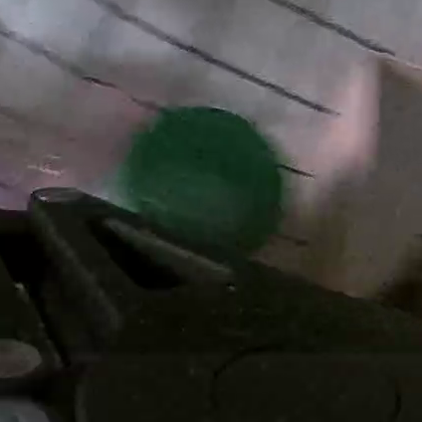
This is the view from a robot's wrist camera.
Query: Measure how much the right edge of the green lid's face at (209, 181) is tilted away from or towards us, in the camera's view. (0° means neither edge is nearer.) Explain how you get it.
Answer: Normal (right, down, forward): x=0.27, y=-0.54, z=-0.80
Result: 19 degrees away
